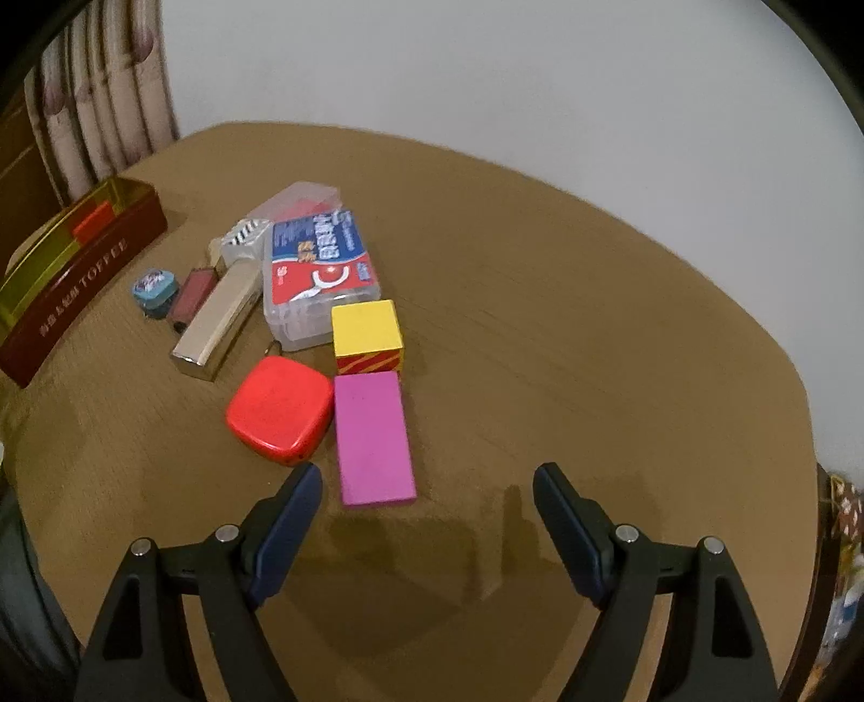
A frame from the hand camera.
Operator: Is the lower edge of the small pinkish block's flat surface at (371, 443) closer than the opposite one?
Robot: Yes
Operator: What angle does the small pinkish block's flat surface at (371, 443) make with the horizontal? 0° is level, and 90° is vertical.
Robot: 2°
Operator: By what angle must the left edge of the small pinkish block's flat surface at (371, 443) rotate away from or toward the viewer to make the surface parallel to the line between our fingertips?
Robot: Turn it 4° away from the viewer
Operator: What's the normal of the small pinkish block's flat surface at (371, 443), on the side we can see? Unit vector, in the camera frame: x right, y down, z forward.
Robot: [0.08, -0.56, -0.82]
